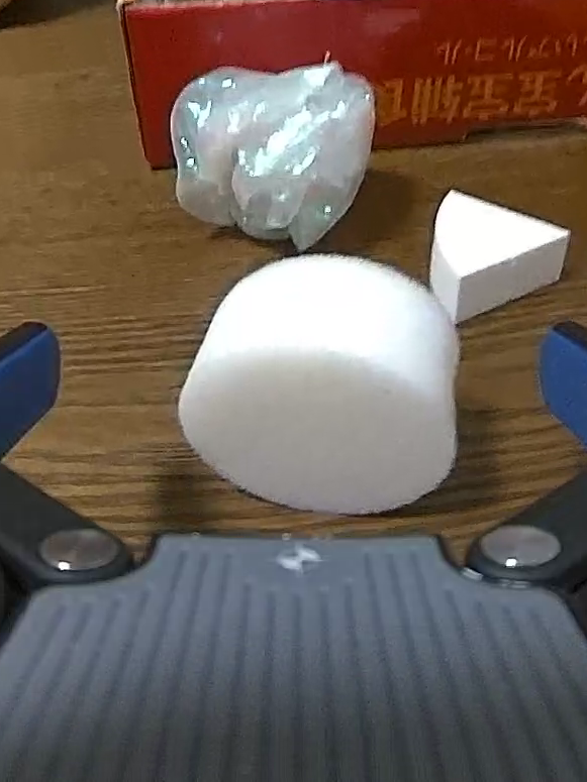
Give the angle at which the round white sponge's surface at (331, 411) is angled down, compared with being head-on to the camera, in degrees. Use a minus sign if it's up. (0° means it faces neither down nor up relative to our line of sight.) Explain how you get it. Normal (right, down, forward): [-0.23, 0.71, -0.66]
Result: 48
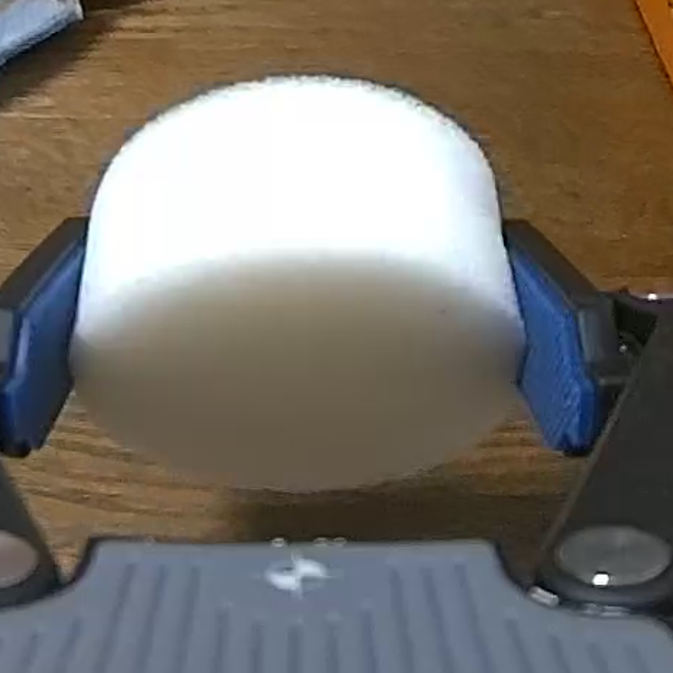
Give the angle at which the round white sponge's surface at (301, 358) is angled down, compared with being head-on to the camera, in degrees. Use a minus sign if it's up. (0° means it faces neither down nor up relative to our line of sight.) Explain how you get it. Normal (right, down, forward): [0.05, 0.75, -0.66]
Result: 49
